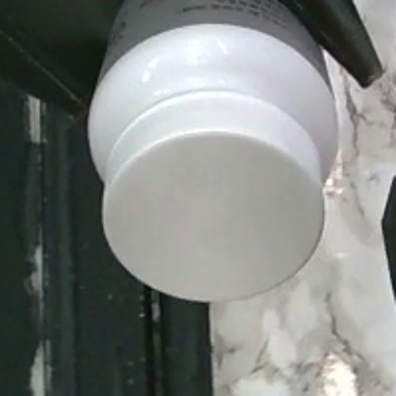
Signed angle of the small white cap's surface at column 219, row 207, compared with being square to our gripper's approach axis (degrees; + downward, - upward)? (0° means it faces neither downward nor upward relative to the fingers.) -24
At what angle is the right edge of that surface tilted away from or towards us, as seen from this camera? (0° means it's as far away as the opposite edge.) Towards by 3 degrees
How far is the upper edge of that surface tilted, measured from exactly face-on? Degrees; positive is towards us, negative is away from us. 34
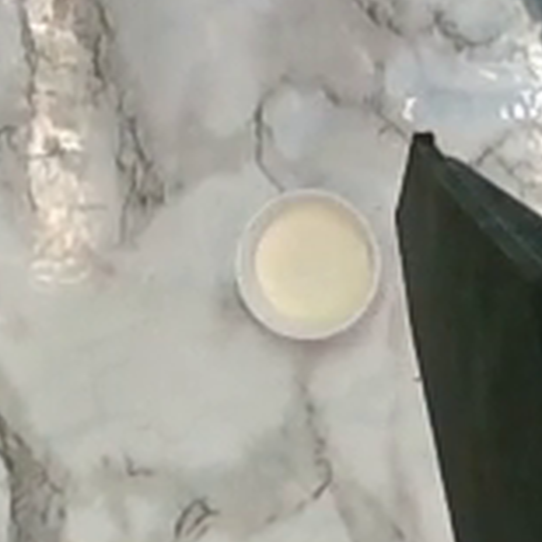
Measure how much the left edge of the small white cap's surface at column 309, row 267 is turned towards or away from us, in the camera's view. Away by 5 degrees
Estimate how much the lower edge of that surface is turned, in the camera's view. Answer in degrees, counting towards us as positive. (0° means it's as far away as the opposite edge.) 4
